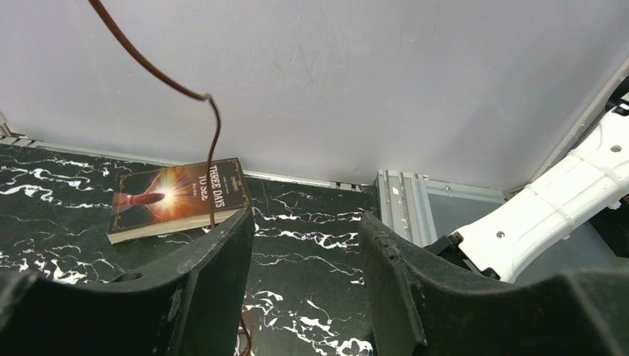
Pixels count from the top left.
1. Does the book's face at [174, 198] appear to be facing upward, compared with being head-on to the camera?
Yep
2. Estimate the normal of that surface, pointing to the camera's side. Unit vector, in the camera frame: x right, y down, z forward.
(0.08, -0.78, -0.62)
